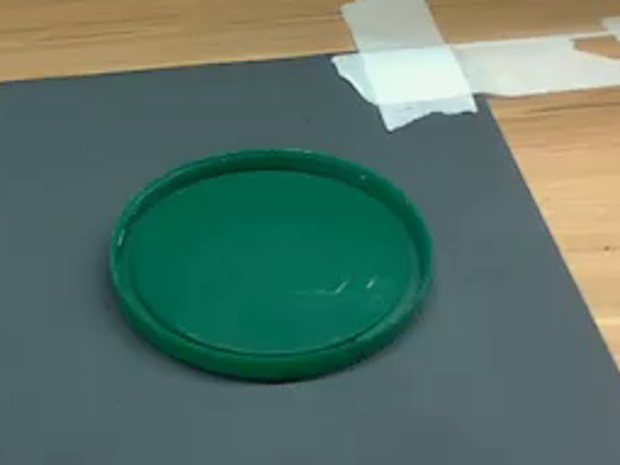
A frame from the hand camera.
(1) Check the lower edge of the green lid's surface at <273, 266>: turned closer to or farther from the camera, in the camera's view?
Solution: Closer
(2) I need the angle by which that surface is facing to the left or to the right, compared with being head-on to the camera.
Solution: 0°
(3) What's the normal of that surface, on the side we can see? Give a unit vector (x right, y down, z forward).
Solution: x=0.02, y=-0.78, z=-0.63
